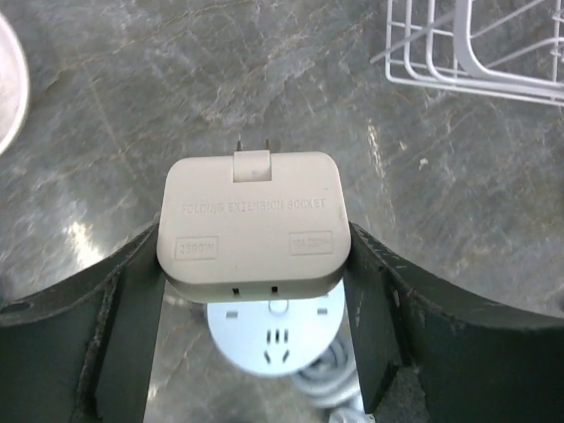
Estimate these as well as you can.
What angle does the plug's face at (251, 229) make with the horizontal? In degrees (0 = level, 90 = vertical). 43 degrees
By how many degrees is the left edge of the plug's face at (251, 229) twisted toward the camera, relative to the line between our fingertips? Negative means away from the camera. -3
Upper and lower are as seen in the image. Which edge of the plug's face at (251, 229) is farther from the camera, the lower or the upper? upper
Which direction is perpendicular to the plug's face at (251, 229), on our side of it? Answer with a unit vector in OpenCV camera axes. [-0.01, -0.52, -0.85]
